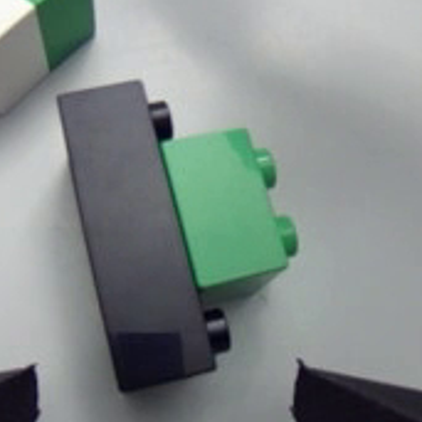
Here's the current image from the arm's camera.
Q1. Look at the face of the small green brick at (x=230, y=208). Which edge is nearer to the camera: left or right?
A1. The left edge

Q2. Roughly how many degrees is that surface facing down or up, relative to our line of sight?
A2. Up by 19°

